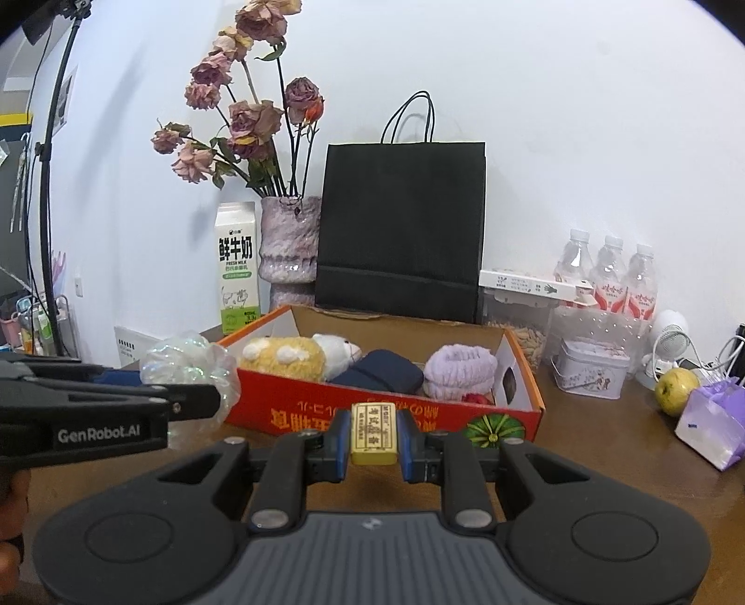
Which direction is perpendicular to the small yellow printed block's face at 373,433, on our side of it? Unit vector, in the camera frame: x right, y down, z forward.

(-0.04, -0.85, -0.53)

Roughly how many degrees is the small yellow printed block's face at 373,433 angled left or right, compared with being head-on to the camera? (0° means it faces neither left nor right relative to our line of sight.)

3 degrees left.

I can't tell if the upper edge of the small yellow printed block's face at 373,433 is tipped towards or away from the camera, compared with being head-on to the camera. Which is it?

Away.

